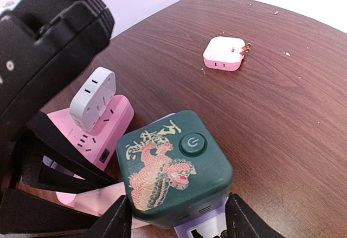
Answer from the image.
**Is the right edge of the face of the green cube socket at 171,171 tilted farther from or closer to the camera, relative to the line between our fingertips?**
closer

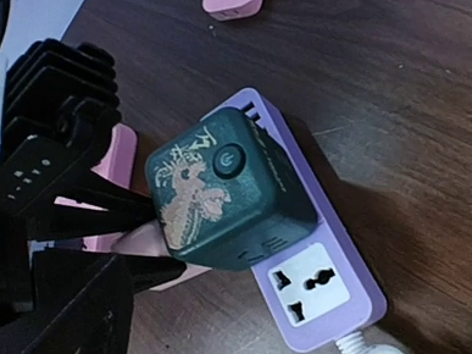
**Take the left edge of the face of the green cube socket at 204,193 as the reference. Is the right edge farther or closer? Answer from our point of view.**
closer

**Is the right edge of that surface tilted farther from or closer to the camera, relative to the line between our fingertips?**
closer

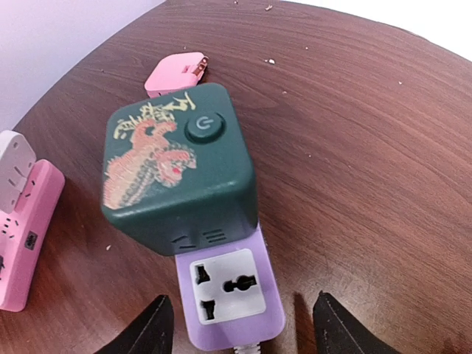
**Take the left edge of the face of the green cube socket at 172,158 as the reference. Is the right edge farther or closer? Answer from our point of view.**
closer

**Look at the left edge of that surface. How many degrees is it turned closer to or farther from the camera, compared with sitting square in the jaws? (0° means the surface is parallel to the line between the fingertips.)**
farther by 3°

